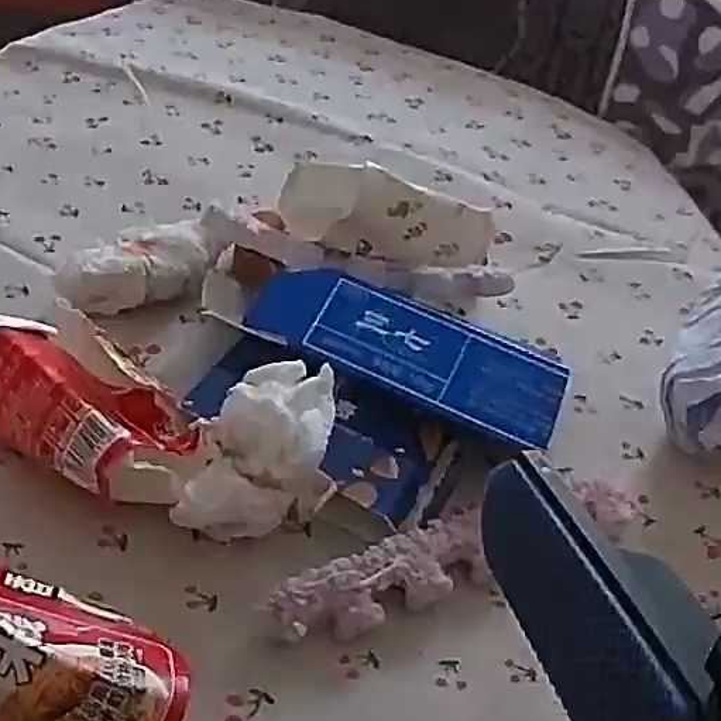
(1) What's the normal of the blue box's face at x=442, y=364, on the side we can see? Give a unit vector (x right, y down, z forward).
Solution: (0.02, -0.48, -0.88)
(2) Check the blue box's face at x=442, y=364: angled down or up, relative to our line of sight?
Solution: up
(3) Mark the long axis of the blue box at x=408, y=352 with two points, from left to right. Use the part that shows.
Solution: x=255, y=284 and x=560, y=419
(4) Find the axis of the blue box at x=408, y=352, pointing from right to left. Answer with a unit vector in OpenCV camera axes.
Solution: (-0.89, -0.41, 0.21)
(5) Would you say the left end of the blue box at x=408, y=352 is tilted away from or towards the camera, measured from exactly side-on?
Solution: away
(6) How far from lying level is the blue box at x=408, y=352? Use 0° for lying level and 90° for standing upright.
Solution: 1°
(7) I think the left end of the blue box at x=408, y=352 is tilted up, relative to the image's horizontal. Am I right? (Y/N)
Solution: Y
